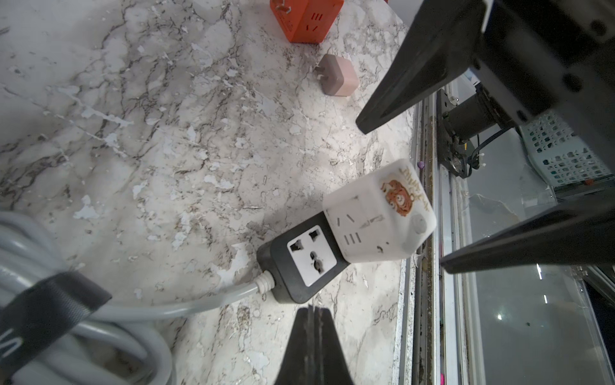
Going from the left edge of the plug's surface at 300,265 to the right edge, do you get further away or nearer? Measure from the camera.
Further away
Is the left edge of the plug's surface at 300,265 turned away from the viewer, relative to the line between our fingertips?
No
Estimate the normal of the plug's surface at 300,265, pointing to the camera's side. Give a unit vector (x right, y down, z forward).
x=0.49, y=-0.33, z=-0.81
